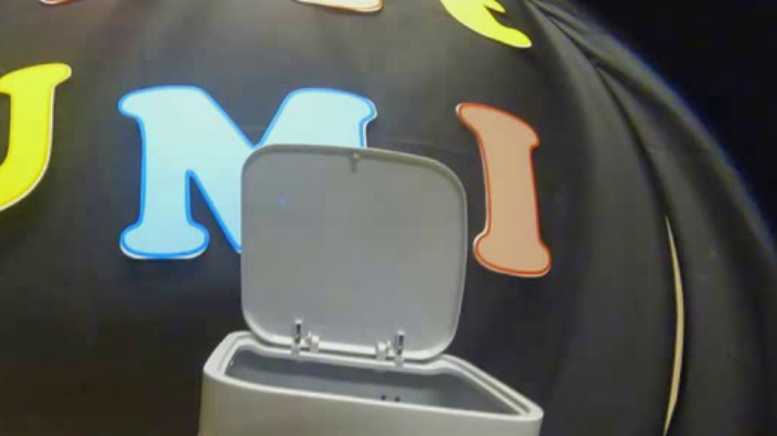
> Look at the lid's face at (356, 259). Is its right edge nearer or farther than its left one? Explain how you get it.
Normal (right, down, forward): x=0.22, y=-0.02, z=-0.97
Result: Farther
